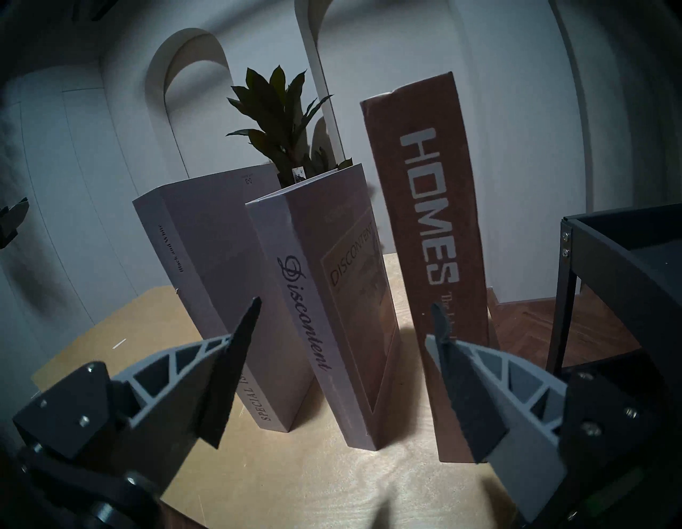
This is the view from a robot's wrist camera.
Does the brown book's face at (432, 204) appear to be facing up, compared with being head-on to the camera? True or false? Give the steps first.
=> Normal (right, down, forward): [-0.31, 0.45, -0.84]
Result: False.
